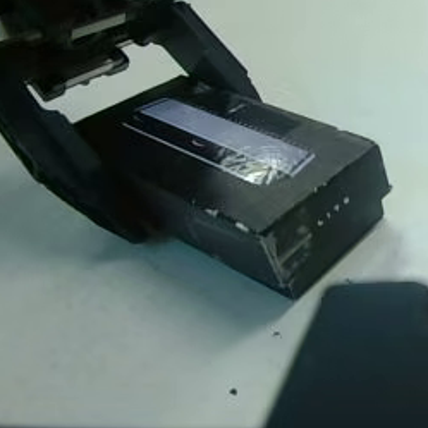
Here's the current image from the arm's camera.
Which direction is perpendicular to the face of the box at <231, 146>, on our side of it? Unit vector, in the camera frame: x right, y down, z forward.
[-0.39, -0.70, -0.60]
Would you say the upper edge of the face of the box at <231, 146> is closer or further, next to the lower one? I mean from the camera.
further
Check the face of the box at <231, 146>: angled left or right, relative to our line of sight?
left
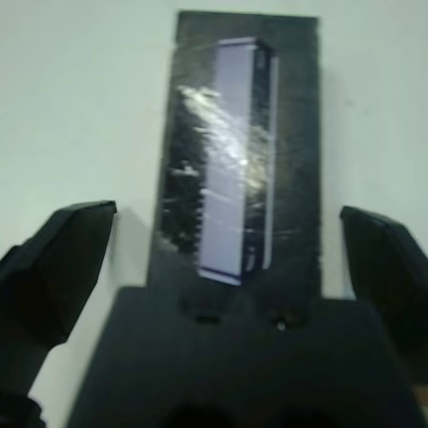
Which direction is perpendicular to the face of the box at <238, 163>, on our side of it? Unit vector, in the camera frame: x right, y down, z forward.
[-0.06, -0.31, -0.95]
